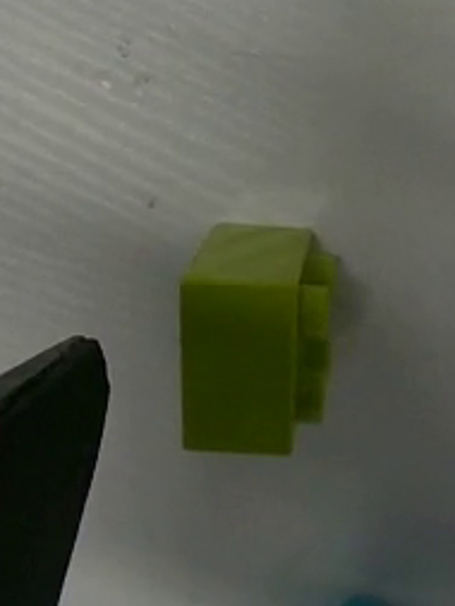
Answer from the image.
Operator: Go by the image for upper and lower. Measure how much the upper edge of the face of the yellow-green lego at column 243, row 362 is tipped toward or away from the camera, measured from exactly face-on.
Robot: 25° toward
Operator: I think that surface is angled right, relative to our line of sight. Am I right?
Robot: No
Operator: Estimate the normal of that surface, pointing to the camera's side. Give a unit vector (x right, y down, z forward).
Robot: [-0.16, 0.36, -0.92]
